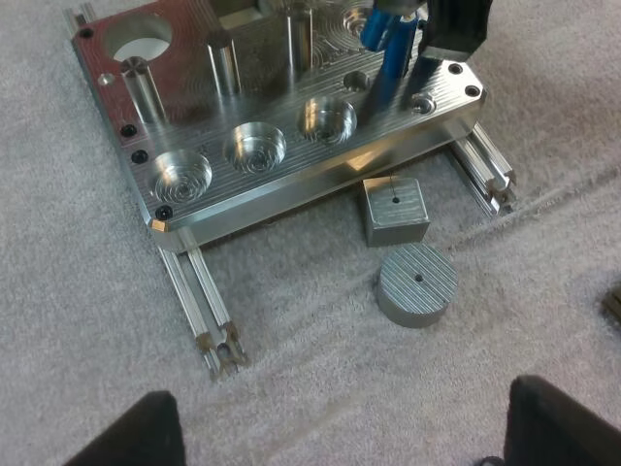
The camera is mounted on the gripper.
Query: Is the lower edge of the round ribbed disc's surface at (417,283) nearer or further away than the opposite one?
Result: Nearer
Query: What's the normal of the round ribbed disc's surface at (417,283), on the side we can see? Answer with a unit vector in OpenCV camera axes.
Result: (0.00, -0.44, -0.90)
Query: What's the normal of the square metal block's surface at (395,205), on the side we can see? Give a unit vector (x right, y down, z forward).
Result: (0.00, -0.47, -0.88)
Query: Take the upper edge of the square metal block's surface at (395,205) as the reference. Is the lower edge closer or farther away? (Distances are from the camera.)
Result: Closer
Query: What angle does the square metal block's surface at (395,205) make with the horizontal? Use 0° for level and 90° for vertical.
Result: 1 degree
